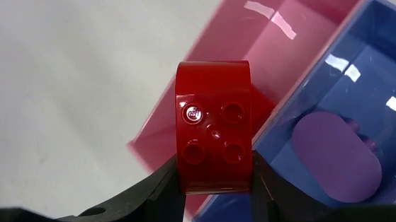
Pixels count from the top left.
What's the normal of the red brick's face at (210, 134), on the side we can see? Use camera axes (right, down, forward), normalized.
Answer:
[-0.17, 0.05, -0.98]
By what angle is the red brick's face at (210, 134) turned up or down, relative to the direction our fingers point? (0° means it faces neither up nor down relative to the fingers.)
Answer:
45 degrees up
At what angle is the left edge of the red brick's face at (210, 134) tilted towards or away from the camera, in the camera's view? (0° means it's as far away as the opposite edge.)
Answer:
7 degrees away
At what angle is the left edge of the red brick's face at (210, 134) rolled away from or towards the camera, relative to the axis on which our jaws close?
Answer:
3 degrees away
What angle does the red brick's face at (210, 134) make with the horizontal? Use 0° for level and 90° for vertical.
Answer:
24 degrees
